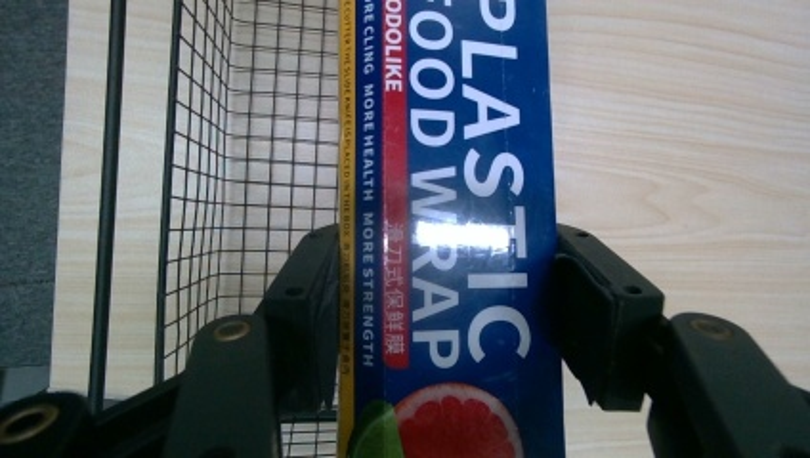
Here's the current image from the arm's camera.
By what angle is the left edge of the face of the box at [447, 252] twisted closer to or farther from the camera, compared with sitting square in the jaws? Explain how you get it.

Normal (right, down, forward): (0.20, -0.14, -0.97)
Line between the fingertips: (1.00, 0.00, 0.00)
Result: 12 degrees closer

